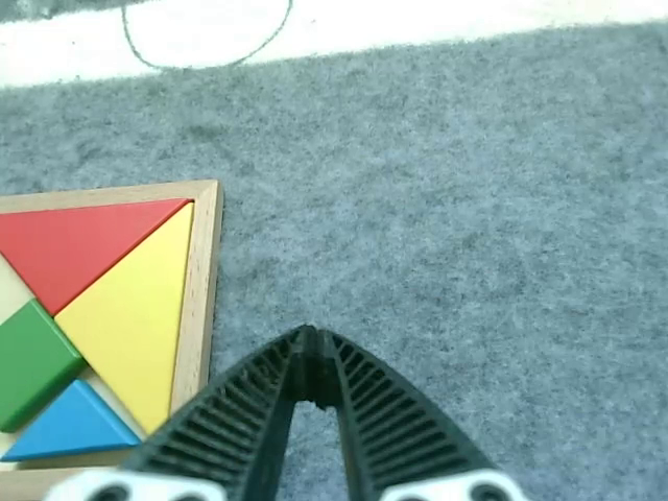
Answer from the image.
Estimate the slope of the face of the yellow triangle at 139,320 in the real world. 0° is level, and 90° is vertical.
2 deg.

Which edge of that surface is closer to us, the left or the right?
Right.

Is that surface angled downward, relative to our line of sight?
No.

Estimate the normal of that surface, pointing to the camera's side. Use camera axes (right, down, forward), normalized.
x=-0.09, y=-0.43, z=-0.90

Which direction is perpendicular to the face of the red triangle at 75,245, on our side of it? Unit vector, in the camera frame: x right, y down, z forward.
x=-0.12, y=-0.45, z=-0.89

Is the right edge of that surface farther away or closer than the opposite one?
Closer.

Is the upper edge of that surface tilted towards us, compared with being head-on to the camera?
No.

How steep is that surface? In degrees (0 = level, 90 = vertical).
0 deg.

